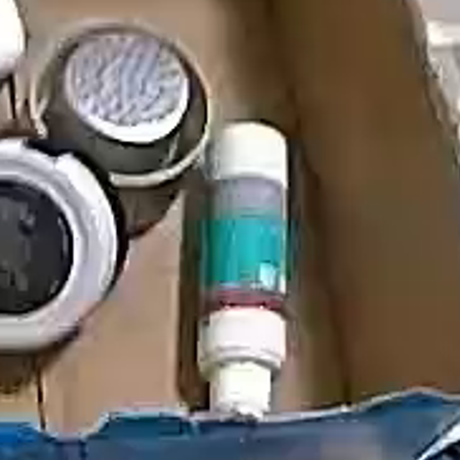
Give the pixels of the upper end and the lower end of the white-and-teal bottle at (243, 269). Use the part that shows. (246, 122) and (238, 416)
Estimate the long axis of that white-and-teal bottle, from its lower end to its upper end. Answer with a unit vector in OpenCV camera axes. (0.02, -0.91, 0.41)
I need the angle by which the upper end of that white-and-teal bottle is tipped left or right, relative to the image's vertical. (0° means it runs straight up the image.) Right by 1 deg.
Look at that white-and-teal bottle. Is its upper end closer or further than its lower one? Further.
